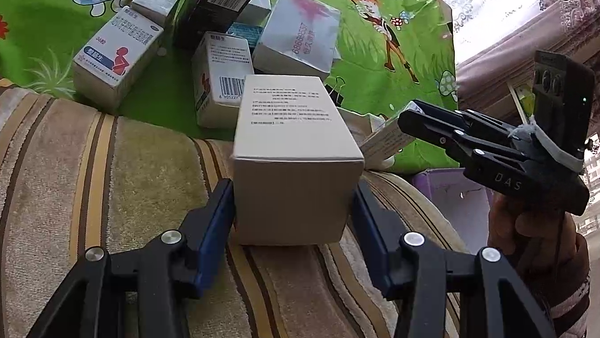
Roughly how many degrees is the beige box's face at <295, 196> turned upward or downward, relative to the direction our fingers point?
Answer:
11 degrees down
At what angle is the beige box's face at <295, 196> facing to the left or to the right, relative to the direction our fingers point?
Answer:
3 degrees right
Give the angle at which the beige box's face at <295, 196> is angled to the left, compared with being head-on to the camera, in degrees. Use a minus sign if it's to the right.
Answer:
-6
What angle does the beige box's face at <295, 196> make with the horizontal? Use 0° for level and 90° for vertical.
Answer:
62 degrees
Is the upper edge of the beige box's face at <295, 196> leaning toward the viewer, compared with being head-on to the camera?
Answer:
Yes
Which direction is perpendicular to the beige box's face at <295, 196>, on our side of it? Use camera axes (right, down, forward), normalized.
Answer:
[0.09, 0.62, -0.78]
